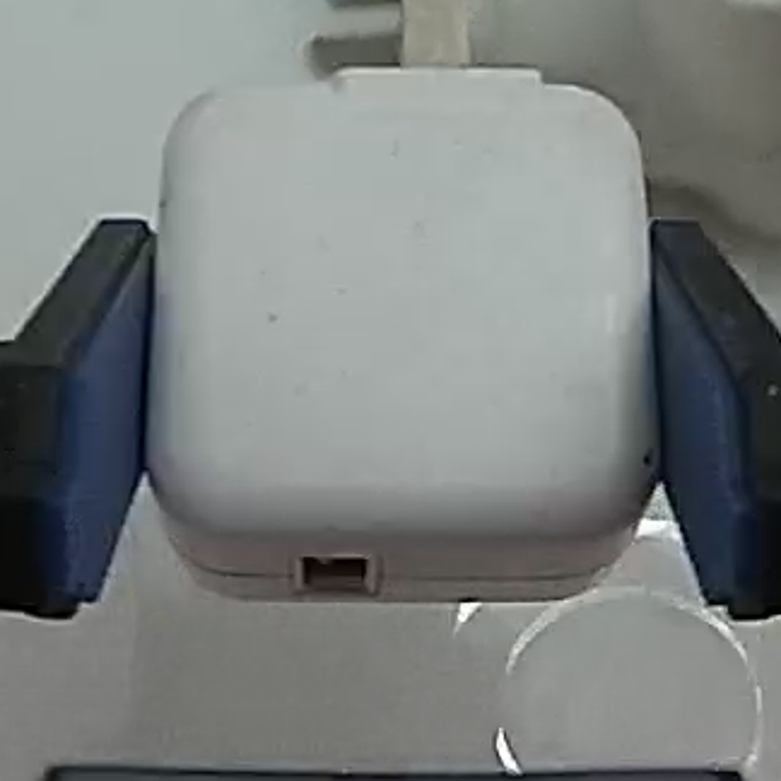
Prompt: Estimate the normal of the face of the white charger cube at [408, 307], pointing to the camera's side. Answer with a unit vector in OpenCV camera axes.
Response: [-0.02, -0.29, -0.96]

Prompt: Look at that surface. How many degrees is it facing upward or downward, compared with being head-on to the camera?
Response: 20° upward

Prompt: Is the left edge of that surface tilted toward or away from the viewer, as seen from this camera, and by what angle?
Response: 1° away from the viewer

